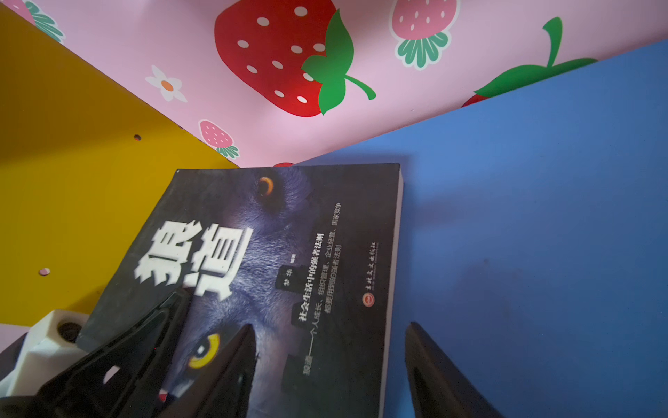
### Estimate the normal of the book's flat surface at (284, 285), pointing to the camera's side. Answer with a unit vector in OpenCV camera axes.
(-0.31, -0.42, -0.85)

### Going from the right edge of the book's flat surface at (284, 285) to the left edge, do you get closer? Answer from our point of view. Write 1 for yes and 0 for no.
0

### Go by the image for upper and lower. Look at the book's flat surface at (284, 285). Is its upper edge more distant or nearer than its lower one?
More distant.

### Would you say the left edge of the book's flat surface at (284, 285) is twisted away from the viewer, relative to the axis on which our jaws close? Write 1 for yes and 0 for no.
1

